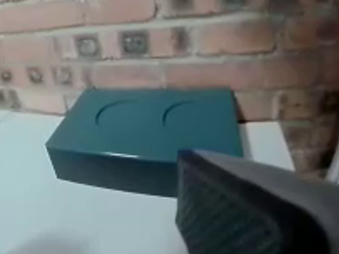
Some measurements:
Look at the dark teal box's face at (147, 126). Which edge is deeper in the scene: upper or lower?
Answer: upper
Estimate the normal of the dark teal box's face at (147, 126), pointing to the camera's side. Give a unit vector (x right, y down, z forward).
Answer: x=-0.05, y=-0.75, z=-0.66
